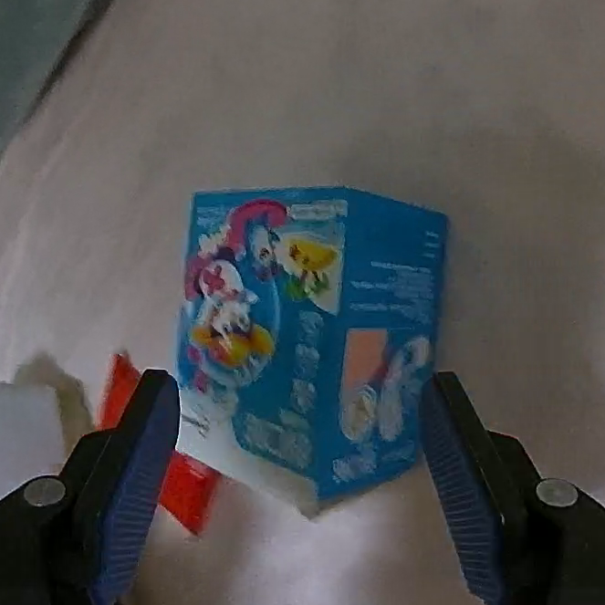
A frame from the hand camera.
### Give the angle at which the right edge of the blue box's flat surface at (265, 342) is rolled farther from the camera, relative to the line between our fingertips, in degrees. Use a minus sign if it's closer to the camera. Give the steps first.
Normal (right, down, forward): x=-0.67, y=-0.01, z=-0.75
Line between the fingertips: x=1.00, y=0.00, z=0.01
Result: -43

